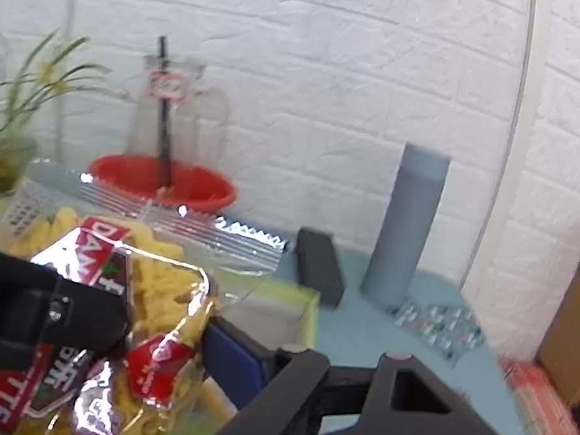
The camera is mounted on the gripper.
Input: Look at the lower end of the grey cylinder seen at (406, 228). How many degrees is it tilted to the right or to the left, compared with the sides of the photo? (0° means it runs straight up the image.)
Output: Left by 18°.
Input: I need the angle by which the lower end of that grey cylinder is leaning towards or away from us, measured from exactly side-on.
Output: Away by 15°.
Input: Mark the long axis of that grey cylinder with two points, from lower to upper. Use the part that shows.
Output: (378, 305) and (428, 149)
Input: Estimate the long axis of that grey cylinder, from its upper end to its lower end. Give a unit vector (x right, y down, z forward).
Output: (-0.25, 0.92, 0.30)
